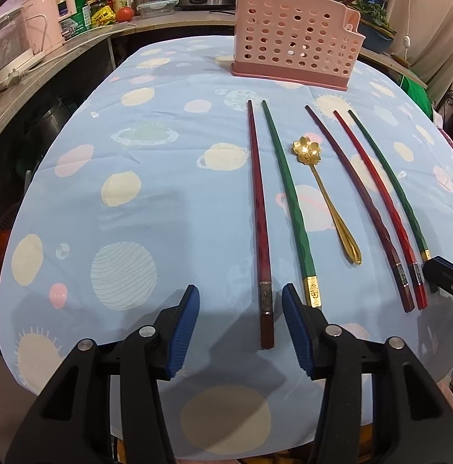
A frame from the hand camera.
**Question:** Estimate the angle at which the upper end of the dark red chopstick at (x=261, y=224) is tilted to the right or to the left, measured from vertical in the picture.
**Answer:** 4 deg left

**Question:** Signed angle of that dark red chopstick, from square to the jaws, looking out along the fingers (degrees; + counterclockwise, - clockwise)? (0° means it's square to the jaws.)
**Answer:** 2

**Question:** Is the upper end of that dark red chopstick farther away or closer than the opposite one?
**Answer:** farther away

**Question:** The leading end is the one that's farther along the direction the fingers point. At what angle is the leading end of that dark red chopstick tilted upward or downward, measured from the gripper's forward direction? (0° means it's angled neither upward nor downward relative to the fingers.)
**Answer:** 48 deg up

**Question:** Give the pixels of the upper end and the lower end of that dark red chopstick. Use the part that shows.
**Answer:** (x=249, y=100) and (x=268, y=348)

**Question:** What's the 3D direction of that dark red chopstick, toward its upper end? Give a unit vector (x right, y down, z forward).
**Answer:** x=0.00, y=-0.90, z=0.44

